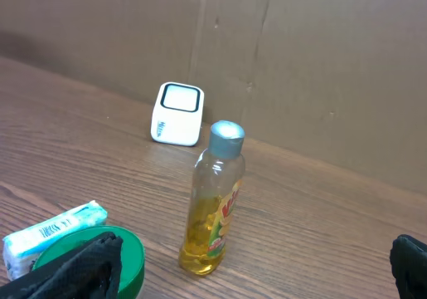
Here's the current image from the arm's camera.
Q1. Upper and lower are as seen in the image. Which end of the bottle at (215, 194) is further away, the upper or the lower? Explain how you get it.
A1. Ends: upper (231, 121); lower (197, 274)
Axis, lower to upper (right, down, forward): (0.19, -0.92, -0.36)
Result: Lower

